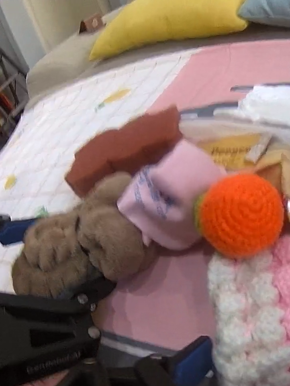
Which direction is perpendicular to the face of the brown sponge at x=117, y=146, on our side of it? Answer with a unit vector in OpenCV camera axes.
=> [-0.46, -0.64, -0.62]
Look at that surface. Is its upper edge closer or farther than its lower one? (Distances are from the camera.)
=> Farther.
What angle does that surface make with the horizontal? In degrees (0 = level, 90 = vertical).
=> 1°.
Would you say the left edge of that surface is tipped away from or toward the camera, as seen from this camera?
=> Away.
